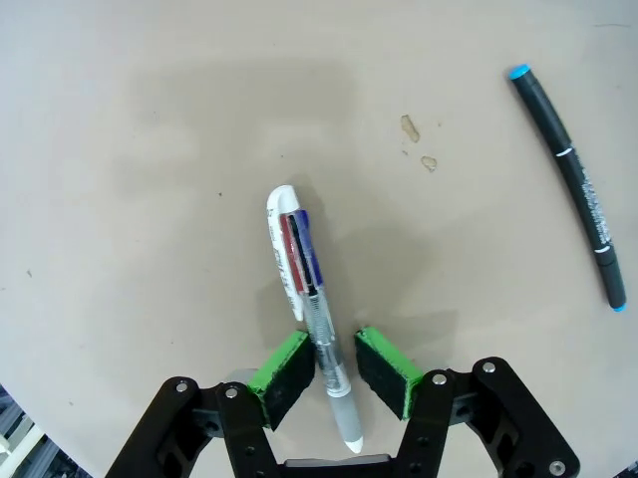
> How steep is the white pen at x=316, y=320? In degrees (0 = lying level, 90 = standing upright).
1 deg
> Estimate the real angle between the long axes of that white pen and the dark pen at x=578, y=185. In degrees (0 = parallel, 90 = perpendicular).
26 deg
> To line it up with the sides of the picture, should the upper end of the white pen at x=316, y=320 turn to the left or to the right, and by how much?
turn it to the right by 17 deg
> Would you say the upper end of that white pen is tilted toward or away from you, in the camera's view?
toward me
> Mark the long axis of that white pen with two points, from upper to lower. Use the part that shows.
x=276, y=187 and x=359, y=452
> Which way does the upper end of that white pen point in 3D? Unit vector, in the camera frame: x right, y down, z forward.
x=-0.25, y=-0.91, z=-0.32
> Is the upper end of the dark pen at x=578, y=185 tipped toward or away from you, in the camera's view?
toward me
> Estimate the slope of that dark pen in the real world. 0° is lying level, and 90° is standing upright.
1 deg
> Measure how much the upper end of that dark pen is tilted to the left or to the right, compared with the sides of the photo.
to the left by 23 deg
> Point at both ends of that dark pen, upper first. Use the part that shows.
x=515, y=68 and x=621, y=311
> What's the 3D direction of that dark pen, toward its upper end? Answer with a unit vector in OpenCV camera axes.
x=-0.64, y=-0.73, z=-0.24
